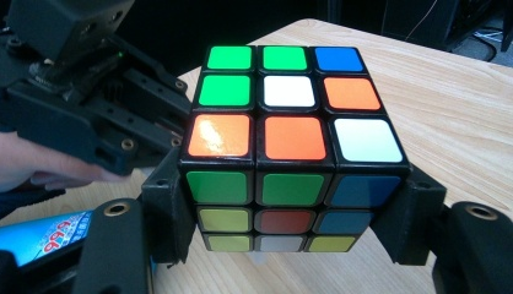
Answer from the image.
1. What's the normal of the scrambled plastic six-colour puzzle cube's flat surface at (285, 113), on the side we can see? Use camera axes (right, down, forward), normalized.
[0.03, -0.58, -0.81]
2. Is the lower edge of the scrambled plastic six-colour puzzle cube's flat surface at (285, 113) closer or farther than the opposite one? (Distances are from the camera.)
Closer
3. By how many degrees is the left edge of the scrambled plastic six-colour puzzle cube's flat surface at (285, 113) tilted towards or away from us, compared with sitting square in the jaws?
1 deg towards
